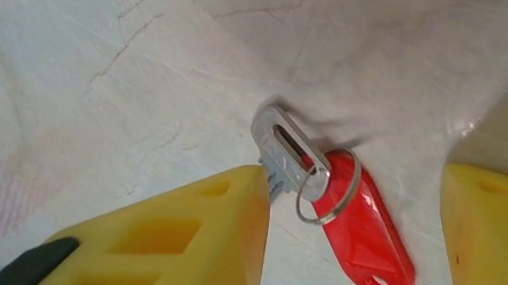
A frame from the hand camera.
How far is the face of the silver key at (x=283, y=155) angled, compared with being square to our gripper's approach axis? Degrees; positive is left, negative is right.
37
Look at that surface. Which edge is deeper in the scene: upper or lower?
the lower edge
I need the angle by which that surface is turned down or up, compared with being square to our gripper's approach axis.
down by 4 degrees
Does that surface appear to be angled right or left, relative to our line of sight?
left
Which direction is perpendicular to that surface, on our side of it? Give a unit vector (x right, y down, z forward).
(-0.71, 0.56, -0.42)
